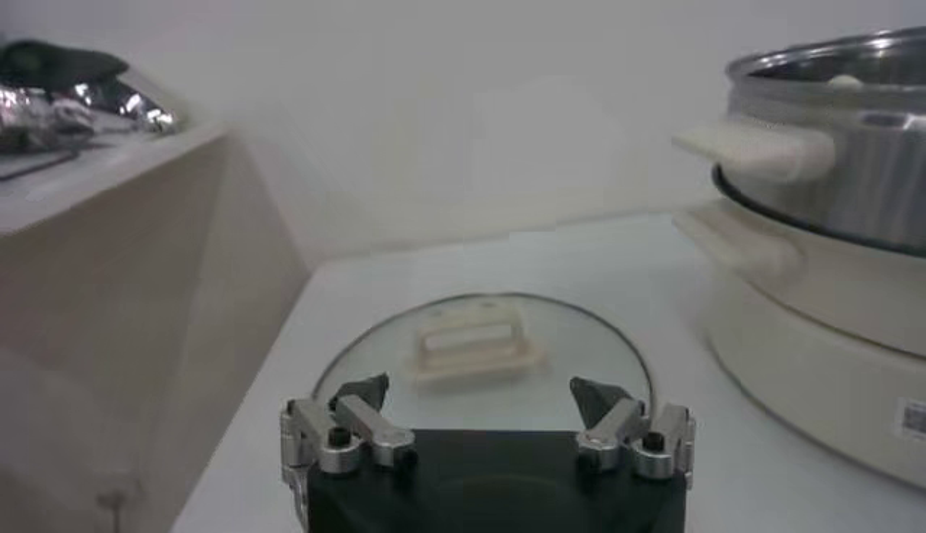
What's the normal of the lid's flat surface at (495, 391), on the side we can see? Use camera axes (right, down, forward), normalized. [-0.12, -0.87, -0.48]
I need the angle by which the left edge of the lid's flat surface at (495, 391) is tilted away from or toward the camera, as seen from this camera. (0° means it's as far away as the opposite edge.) Away by 7 degrees.
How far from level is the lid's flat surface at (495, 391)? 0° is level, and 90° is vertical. 1 degree.
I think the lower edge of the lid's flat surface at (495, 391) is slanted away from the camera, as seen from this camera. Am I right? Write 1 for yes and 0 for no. 0
